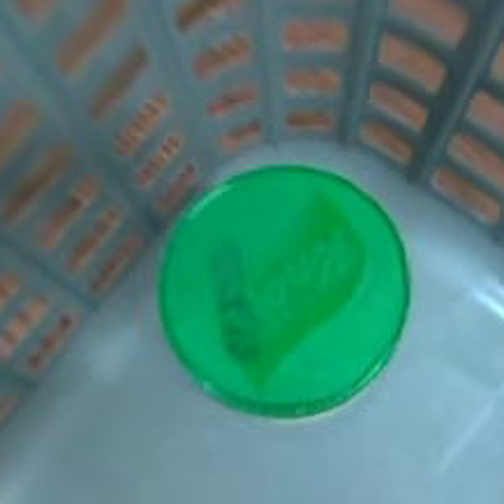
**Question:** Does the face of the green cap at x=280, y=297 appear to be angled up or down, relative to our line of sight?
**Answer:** up

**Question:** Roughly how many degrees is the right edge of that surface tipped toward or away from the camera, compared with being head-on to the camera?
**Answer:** 3° toward

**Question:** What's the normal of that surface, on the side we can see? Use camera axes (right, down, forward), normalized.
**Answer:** (-0.08, -0.27, -0.96)

